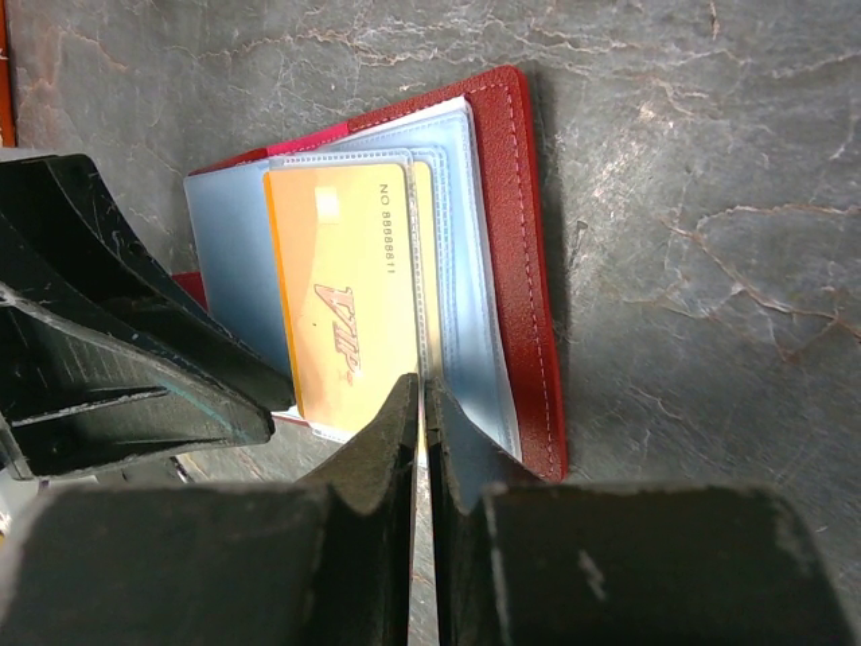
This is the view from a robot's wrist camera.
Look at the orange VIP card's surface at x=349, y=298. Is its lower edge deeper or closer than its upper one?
Deeper.

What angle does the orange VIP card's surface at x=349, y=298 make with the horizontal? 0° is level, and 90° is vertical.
6°.

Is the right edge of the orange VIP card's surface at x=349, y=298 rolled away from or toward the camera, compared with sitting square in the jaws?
Toward.

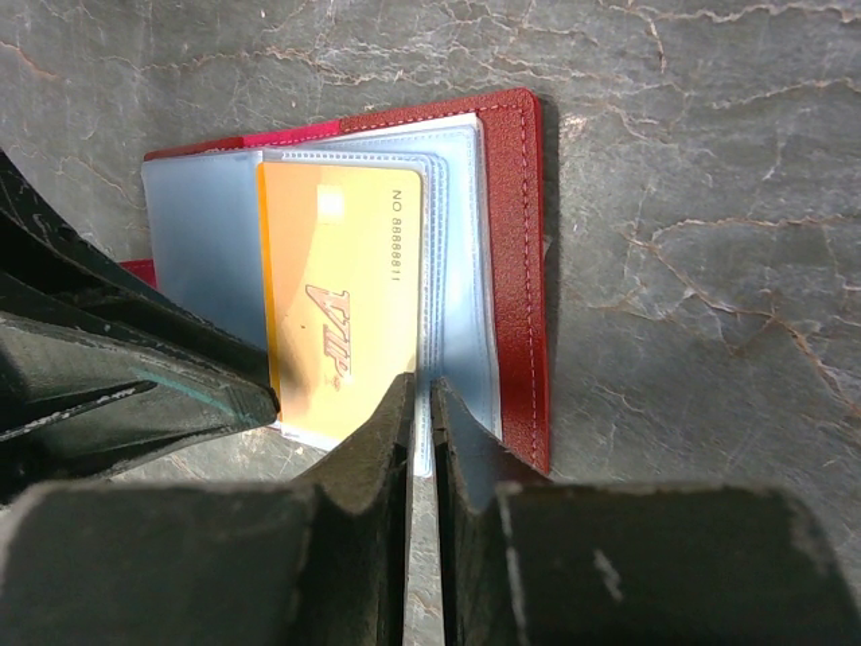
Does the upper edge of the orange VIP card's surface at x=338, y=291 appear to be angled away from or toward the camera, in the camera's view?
Toward.

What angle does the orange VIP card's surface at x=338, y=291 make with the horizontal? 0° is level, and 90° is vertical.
5°.

